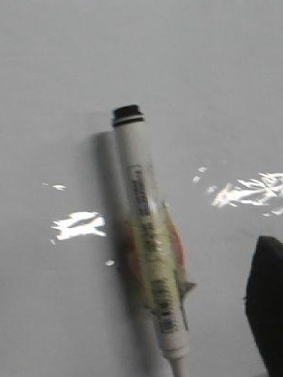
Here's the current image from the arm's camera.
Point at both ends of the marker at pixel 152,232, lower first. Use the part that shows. 182,376 and 125,106
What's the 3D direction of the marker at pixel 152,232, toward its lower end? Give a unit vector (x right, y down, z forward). x=0.21, y=0.98, z=0.03
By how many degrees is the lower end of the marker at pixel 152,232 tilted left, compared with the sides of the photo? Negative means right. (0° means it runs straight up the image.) -12
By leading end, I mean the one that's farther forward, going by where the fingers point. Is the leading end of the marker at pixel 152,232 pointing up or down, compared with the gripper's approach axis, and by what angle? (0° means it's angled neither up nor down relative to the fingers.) 64° up
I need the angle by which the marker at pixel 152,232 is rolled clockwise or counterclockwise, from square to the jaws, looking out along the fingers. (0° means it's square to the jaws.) 15° counterclockwise
